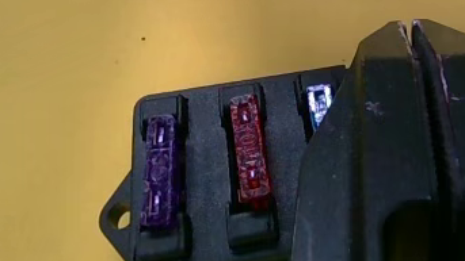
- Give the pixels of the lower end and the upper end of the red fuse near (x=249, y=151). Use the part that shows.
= (x=258, y=210) and (x=242, y=95)
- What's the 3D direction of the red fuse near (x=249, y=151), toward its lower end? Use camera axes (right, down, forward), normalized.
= [0.13, 0.89, -0.44]
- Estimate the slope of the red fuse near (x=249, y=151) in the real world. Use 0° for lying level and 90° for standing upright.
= 6°.
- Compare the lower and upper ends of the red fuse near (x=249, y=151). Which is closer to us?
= The lower end.
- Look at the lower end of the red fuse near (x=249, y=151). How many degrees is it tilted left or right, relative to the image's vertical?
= 8° right.
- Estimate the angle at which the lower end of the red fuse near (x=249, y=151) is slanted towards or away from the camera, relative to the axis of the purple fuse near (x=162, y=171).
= 1° away from the camera.
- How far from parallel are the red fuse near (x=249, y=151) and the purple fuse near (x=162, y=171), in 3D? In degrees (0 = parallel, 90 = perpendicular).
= 2°.
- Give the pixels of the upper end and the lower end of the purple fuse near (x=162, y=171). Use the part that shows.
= (x=163, y=116) and (x=161, y=230)
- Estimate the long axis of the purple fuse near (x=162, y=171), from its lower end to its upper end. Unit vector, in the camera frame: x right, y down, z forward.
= [-0.09, -0.89, 0.45]
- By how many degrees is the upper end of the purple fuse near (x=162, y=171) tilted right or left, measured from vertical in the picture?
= 1° right.
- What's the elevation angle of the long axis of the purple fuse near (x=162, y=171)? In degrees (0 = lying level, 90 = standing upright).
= 7°.
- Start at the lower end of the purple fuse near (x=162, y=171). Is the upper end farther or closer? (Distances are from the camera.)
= Farther.
